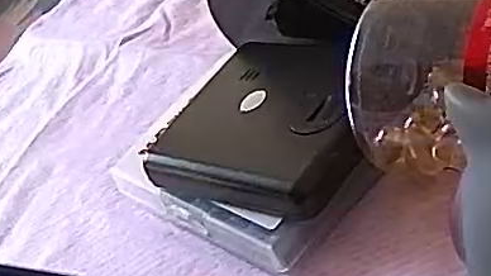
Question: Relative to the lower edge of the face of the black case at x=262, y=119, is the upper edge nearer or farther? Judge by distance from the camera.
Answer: Farther.

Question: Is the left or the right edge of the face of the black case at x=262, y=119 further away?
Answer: The left edge.

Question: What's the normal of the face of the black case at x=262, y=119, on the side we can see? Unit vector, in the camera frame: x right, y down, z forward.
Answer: (-0.48, -0.71, -0.52)

